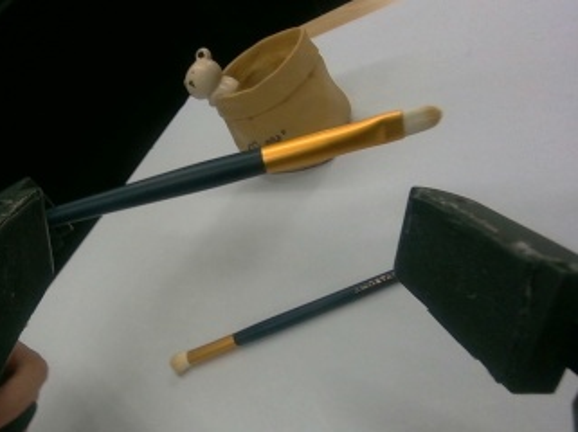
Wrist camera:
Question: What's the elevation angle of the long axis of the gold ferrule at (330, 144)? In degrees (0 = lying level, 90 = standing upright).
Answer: 21°.

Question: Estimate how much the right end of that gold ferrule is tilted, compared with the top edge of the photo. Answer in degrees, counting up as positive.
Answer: 16

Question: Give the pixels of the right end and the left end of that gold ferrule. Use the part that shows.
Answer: (404, 123) and (263, 163)

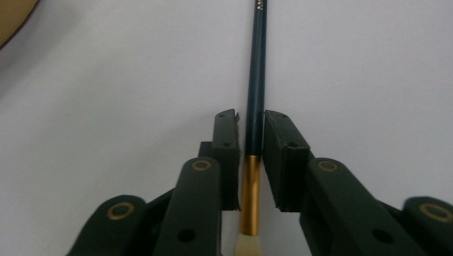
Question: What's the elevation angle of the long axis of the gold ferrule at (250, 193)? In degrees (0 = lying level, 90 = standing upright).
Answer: 3°.

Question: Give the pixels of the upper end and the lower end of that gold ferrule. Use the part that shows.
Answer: (252, 155) and (249, 234)

